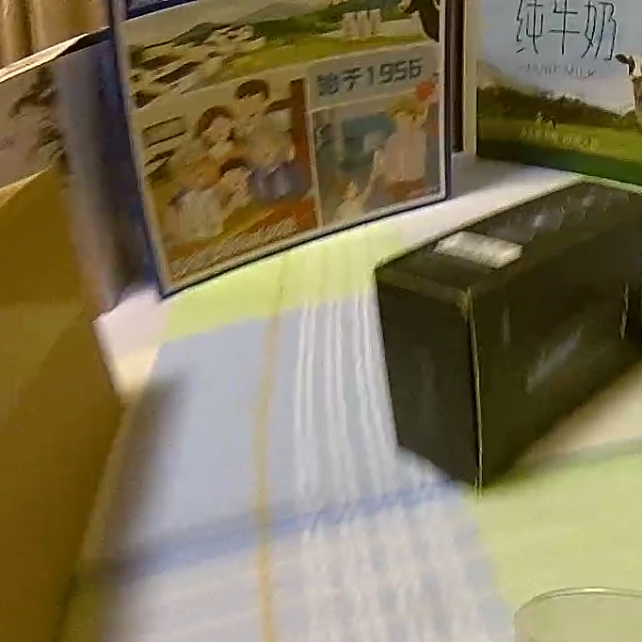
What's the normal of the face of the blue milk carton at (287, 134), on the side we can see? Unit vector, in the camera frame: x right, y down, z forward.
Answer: (0.41, 0.34, -0.85)
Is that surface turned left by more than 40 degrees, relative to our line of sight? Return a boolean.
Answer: false
